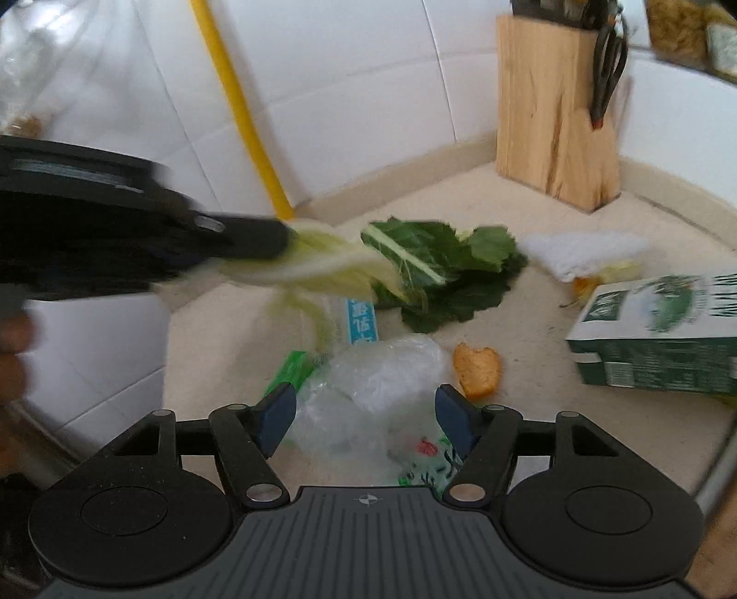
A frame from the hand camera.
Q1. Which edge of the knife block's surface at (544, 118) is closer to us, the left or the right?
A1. Right.

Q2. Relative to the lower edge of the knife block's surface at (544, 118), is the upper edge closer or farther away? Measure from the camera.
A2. Closer.

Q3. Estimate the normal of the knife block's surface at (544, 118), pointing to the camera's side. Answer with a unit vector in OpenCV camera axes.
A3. [-0.87, 0.46, -0.18]

